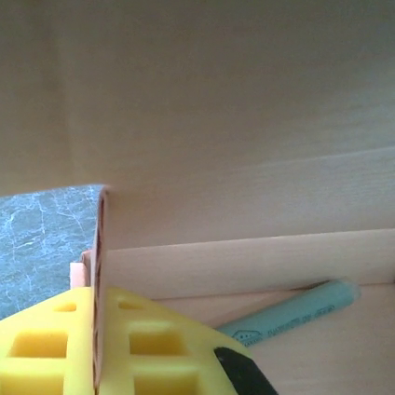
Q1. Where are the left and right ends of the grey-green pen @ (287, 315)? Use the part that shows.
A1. (223, 341) and (358, 286)

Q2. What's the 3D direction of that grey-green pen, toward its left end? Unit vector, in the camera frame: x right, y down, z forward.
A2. [-0.87, 0.31, -0.38]

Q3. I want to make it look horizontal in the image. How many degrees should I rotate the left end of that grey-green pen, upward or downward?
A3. Turn it 22° up.

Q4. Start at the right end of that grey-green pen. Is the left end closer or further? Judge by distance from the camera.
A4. Closer.

